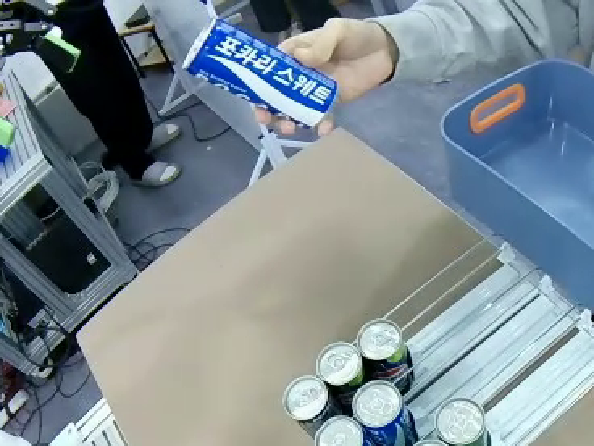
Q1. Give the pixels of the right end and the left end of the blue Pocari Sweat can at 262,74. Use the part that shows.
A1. 328,111 and 196,40

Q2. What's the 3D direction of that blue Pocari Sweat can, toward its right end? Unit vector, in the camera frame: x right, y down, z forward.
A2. x=0.86, y=0.43, z=0.29

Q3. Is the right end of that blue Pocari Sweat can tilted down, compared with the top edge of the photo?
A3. Yes.

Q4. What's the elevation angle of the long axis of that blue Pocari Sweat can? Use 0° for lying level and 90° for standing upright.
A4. 48°.

